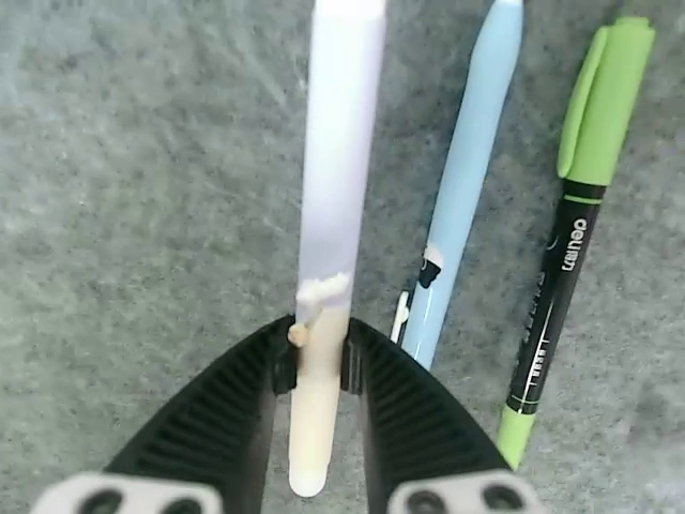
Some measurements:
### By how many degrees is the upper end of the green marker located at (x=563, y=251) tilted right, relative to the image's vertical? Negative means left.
15

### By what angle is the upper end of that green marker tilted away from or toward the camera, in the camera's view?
20 deg toward.

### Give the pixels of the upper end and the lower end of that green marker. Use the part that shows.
(x=624, y=16) and (x=507, y=465)

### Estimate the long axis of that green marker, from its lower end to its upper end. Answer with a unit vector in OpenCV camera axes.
(0.08, -0.93, -0.36)

